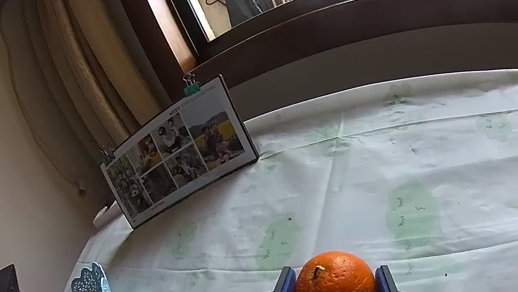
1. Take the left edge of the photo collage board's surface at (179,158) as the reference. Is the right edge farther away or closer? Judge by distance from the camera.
Closer.
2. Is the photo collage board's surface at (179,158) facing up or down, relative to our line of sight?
Down.
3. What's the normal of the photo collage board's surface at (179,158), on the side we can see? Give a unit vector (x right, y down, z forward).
x=-0.16, y=0.16, z=-0.97
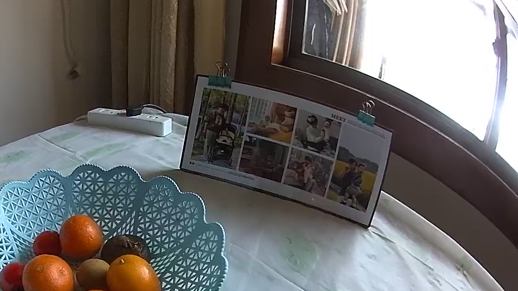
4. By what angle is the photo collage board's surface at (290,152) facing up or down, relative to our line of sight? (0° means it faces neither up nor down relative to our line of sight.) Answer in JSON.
{"direction": "none", "degrees": 0}
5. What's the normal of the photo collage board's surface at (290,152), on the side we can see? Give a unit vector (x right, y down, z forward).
x=-0.02, y=-0.02, z=-1.00
